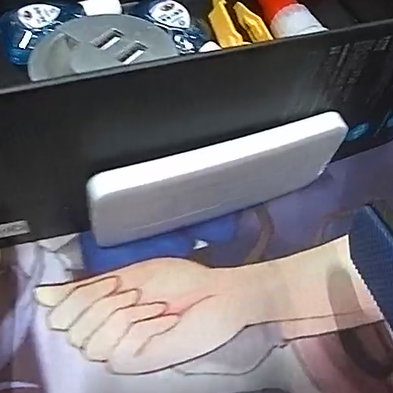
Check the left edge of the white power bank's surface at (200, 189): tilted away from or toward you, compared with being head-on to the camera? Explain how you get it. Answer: Normal (right, down, forward): (0.36, 0.81, -0.45)
Result: Toward.
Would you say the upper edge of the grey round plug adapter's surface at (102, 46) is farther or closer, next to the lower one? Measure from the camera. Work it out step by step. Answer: Normal (right, down, forward): (0.09, -0.52, -0.85)
Result: Farther.
